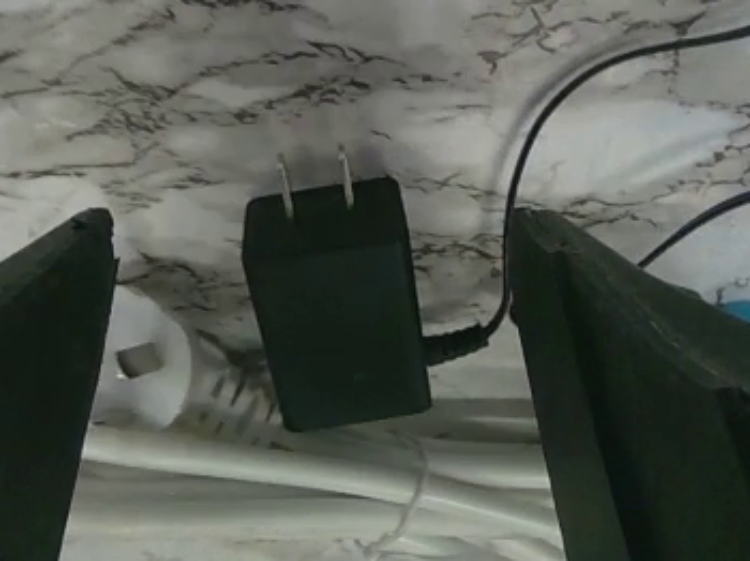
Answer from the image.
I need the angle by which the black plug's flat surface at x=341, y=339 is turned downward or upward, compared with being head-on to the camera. Down by 39 deg
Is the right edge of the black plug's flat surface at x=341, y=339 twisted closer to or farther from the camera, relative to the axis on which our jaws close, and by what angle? Farther by 3 deg
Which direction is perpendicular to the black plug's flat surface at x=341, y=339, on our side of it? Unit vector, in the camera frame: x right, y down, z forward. [0.07, 0.57, -0.82]
